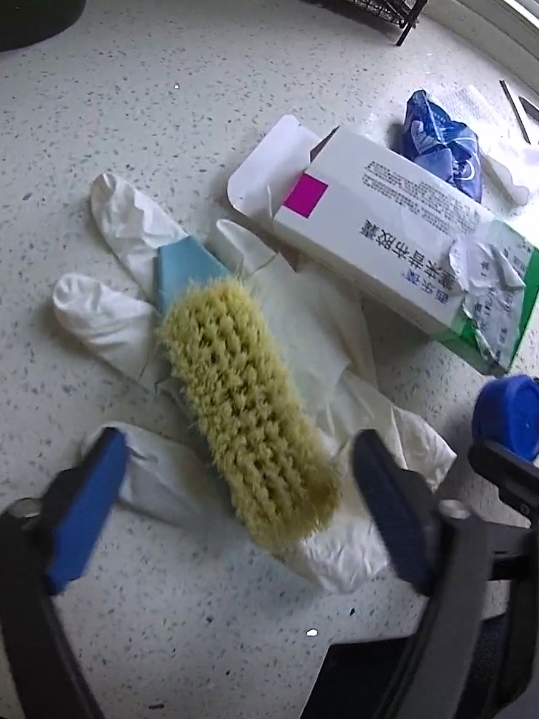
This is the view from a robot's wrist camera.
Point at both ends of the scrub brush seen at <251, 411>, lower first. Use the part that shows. <306, 538> and <197, 283>
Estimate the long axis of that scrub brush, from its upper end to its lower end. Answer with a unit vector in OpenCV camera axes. [0.40, 0.92, 0.00]
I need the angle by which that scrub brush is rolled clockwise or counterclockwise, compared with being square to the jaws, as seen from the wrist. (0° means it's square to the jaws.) CCW by 25 degrees.
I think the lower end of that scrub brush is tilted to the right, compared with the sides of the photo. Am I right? Yes.
